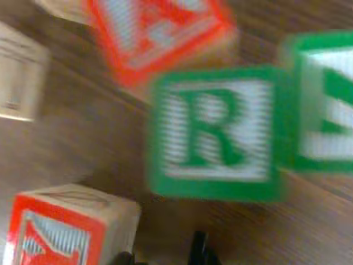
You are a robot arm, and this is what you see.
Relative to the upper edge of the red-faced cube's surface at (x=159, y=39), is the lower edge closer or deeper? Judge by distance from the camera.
closer

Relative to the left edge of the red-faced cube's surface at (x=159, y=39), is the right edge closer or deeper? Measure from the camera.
closer

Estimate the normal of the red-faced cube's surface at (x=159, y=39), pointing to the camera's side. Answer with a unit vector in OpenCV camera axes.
(-0.19, -0.07, -0.98)

